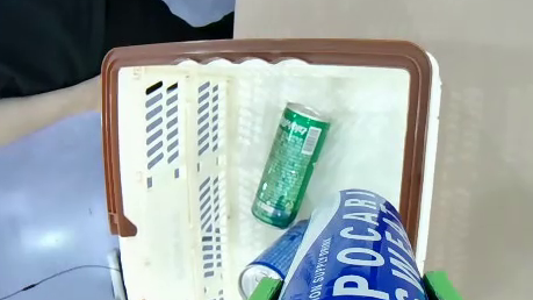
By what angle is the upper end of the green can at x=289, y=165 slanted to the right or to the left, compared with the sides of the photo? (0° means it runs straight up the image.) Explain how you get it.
Ends: upper x=308, y=107; lower x=271, y=224
Result: 18° right.
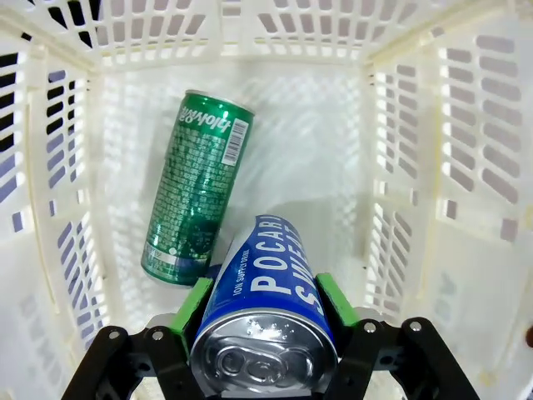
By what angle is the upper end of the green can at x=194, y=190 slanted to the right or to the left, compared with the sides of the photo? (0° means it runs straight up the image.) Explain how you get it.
Ends: upper x=223, y=98; lower x=171, y=283
Result: 16° right.
